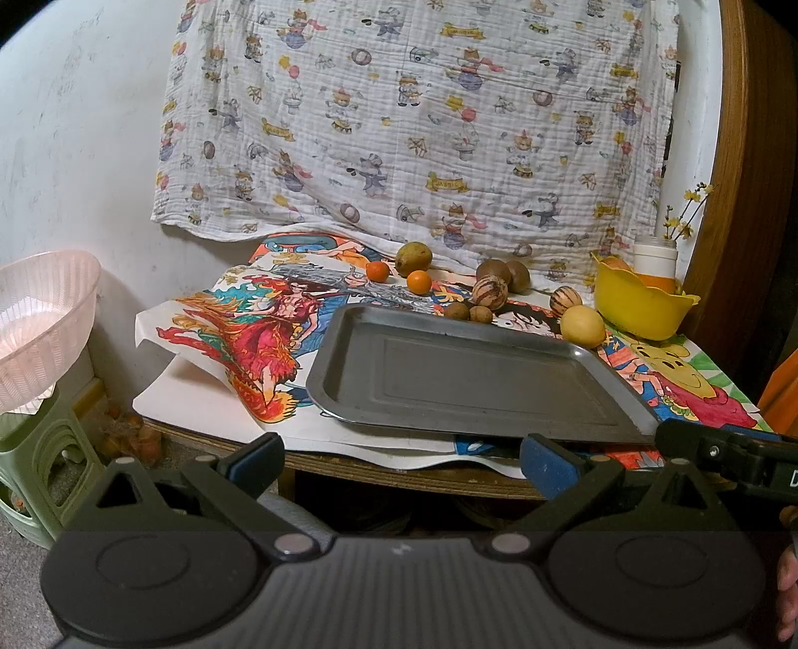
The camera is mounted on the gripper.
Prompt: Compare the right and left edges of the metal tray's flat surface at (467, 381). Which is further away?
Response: Right

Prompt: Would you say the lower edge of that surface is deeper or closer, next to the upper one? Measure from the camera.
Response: Closer

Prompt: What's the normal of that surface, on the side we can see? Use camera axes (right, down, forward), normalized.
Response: x=0.17, y=-0.90, z=-0.39

